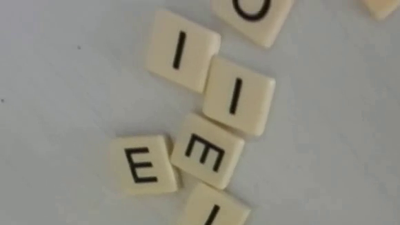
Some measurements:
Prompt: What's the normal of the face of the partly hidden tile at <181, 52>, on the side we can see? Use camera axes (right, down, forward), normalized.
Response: [-0.47, 0.11, -0.88]

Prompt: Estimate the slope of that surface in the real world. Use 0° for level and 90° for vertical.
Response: 2 degrees

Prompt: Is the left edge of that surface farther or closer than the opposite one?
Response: farther

